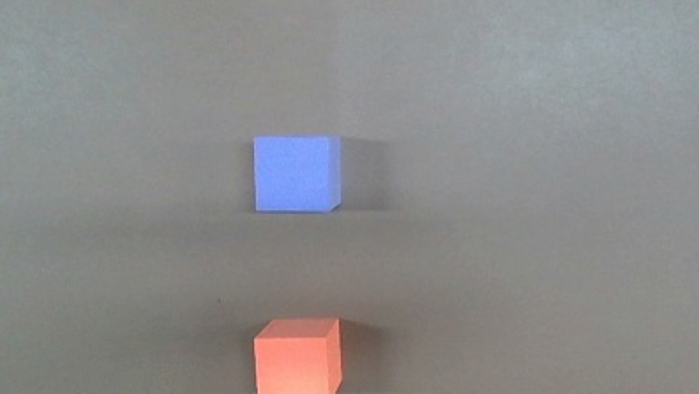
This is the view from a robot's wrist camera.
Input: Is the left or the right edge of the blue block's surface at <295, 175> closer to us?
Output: Right
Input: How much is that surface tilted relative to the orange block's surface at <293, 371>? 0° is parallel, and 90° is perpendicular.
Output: 2°
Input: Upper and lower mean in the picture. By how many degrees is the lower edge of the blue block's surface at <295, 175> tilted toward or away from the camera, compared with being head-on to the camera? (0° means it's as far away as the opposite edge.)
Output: 4° away
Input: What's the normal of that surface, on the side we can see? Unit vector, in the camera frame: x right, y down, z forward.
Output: (-0.19, 0.10, -0.98)
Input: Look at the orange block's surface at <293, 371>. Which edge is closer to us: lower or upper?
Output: Upper
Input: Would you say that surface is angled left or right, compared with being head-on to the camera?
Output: Left
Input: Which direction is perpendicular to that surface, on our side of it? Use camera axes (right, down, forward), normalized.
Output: (-0.15, 0.09, -0.98)
